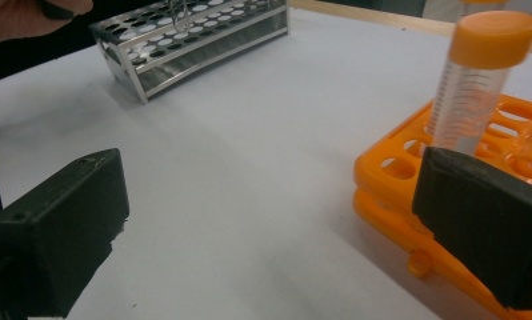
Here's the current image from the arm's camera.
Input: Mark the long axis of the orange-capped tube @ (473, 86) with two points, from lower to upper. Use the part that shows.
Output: (451, 150) and (501, 11)
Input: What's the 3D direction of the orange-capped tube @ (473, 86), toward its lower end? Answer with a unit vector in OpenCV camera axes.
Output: [0.20, 0.67, 0.71]
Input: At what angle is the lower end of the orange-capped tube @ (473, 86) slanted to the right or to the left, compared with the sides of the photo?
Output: 20° left
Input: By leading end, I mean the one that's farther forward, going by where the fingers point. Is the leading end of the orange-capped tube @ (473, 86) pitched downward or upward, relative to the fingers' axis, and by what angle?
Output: 62° down
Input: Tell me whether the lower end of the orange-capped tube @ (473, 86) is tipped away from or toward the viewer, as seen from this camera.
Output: Away
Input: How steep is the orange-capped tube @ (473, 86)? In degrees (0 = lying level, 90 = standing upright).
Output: 83°
